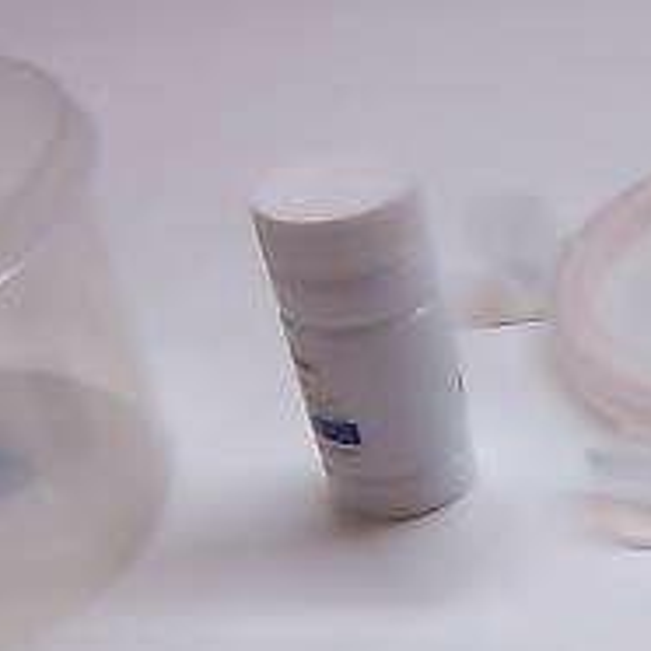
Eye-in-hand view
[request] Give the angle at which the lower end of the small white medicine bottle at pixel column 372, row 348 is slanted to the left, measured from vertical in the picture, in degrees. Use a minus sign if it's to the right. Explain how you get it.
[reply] Ends: lower column 418, row 519; upper column 323, row 164
Result: -15
